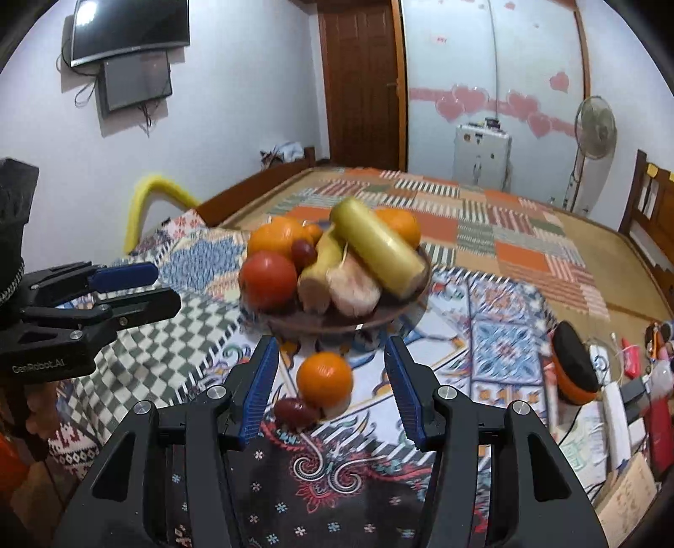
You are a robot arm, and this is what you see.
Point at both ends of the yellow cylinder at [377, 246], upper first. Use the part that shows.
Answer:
[338, 202] and [415, 291]
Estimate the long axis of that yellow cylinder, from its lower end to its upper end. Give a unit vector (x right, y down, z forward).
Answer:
x=-0.53, y=-0.72, z=0.45
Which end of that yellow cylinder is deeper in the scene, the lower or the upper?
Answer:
upper
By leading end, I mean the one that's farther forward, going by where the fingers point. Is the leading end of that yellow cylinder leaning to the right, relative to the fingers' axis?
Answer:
no
